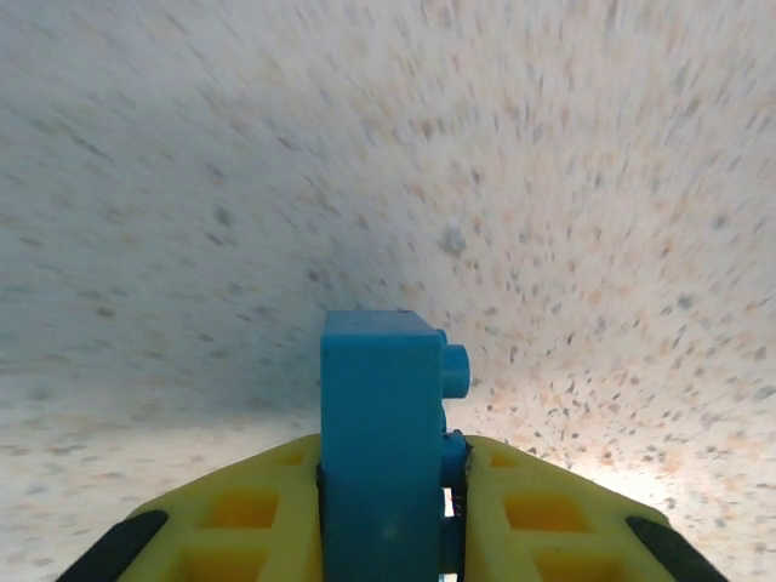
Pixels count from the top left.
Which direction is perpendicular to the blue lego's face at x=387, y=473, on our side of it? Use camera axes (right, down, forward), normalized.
[0.10, 0.10, -0.99]
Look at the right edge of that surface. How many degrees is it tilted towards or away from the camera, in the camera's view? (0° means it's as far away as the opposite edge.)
away by 6 degrees
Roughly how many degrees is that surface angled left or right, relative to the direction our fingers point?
right by 8 degrees
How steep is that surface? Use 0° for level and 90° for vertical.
5 degrees
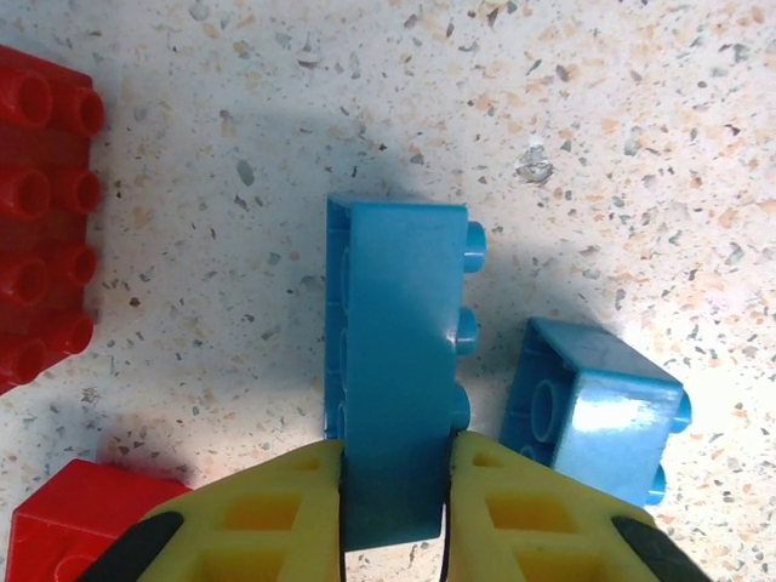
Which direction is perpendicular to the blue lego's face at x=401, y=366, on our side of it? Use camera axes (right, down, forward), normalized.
[0.16, 0.25, -0.95]
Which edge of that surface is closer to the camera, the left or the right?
left
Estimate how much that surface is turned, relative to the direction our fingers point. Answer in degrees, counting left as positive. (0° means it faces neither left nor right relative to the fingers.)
-11
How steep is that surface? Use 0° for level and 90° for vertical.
10 degrees
